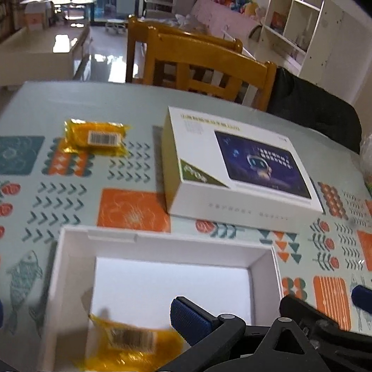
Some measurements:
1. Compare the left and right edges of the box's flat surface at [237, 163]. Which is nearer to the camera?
Left
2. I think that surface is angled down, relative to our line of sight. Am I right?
No
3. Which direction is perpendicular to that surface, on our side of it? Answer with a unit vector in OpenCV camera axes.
(0.28, -0.65, -0.70)
